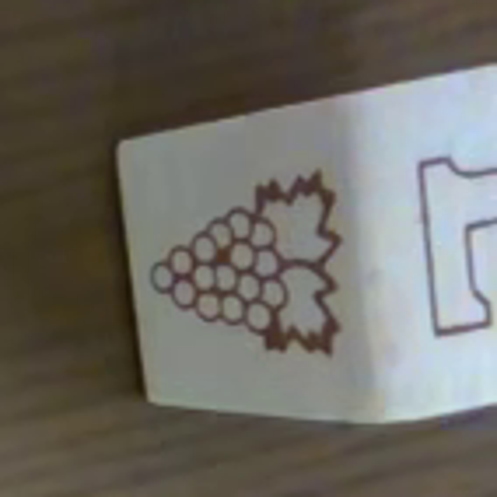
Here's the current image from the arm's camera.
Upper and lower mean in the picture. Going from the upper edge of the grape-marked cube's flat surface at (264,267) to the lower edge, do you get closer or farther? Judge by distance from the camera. Farther
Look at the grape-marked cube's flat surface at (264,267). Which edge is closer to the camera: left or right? Right
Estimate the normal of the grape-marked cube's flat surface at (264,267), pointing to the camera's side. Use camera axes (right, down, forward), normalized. [-0.74, 0.13, -0.66]
